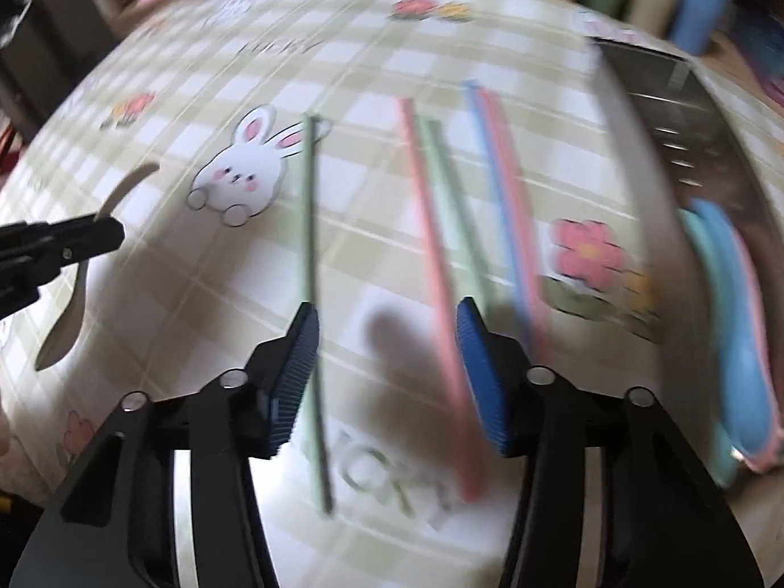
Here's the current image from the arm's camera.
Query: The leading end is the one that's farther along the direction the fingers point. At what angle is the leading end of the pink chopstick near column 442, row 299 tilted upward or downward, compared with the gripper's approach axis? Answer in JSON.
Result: {"direction": "up", "degrees": 44}
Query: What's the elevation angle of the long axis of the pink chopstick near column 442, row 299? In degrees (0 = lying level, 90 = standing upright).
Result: 0 deg
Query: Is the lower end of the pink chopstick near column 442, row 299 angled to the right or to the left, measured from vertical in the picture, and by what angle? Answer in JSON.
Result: {"direction": "right", "degrees": 10}
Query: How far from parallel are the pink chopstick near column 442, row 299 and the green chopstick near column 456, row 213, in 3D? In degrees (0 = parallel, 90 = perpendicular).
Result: 3 deg
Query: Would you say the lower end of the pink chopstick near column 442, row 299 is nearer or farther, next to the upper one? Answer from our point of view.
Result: nearer
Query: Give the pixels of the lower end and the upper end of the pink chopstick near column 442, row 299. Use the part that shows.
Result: column 472, row 500 and column 401, row 98
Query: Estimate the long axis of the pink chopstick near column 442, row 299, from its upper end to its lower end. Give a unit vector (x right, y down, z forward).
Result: x=0.12, y=0.93, z=-0.34
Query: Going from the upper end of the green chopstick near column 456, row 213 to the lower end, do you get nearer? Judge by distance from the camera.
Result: yes
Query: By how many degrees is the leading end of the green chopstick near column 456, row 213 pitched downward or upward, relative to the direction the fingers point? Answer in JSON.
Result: {"direction": "up", "degrees": 44}
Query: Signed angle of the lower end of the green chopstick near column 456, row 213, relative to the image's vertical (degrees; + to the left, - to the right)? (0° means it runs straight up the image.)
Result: -18
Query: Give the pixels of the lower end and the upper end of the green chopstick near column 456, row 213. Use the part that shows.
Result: column 486, row 313 and column 422, row 113
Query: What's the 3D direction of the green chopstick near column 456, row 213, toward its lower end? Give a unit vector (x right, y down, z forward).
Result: x=0.17, y=0.92, z=-0.34
